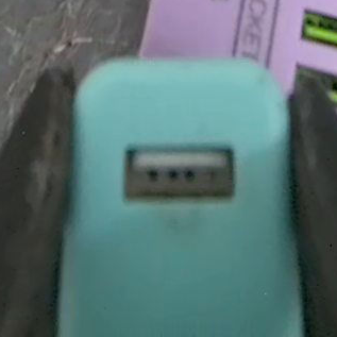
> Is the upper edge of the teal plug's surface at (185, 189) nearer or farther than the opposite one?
Nearer.
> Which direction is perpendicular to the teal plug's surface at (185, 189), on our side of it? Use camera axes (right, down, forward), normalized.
(-0.01, 0.20, -0.98)
